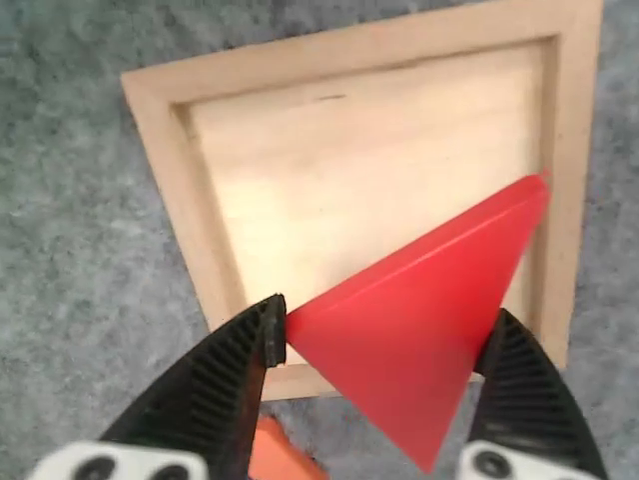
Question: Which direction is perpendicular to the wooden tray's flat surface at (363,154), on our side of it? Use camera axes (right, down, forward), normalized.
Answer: [-0.06, 0.47, -0.88]

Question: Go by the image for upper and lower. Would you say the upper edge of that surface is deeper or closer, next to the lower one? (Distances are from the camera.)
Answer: Closer.

